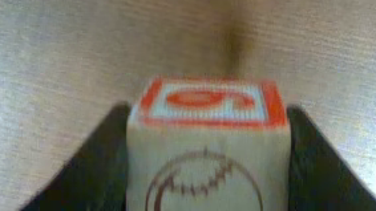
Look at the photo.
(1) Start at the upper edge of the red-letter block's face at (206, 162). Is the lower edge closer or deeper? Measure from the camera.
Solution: deeper
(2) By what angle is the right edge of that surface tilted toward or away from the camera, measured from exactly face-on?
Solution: 3 deg away
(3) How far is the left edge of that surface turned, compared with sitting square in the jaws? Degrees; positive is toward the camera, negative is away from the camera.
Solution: 3
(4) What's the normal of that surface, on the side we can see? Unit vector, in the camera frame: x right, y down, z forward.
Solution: x=0.01, y=0.25, z=-0.97
